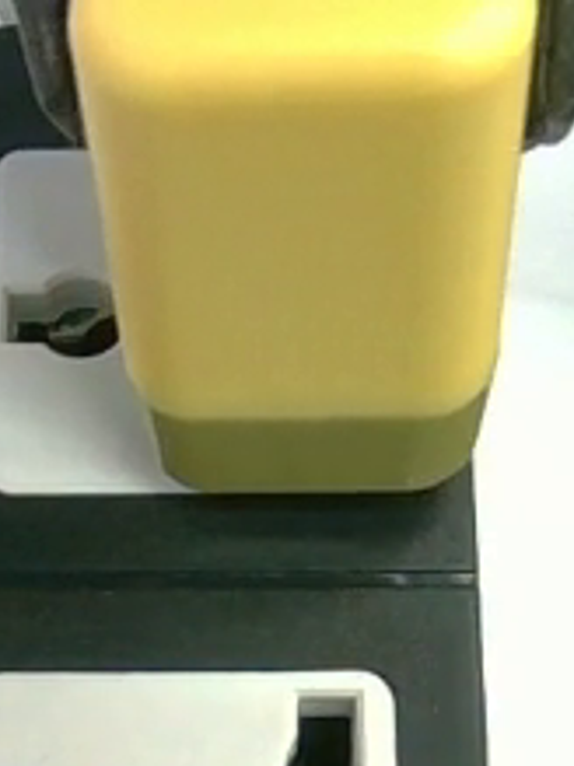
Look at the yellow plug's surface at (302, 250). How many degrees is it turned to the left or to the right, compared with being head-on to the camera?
1 deg right.

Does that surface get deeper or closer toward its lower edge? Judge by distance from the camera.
Deeper.

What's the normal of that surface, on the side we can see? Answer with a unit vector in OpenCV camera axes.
(0.00, 0.77, -0.64)

